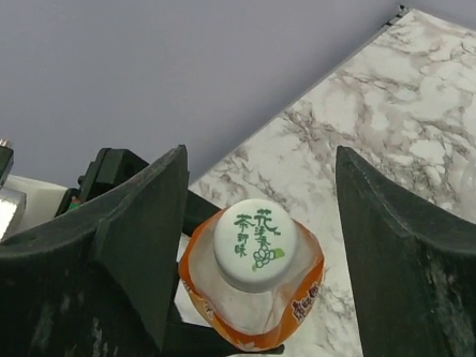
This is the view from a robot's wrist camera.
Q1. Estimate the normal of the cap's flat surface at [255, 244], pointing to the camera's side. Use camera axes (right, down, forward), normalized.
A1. (-0.12, -0.36, -0.92)

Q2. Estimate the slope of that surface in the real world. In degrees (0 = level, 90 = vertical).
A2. 21 degrees

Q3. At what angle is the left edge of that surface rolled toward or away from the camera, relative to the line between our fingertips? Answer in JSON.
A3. {"direction": "away", "degrees": 1}

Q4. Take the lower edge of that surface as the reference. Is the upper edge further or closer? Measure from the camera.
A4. further

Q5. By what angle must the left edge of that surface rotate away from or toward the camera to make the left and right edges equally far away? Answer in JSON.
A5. {"turn": "toward", "degrees": 5}

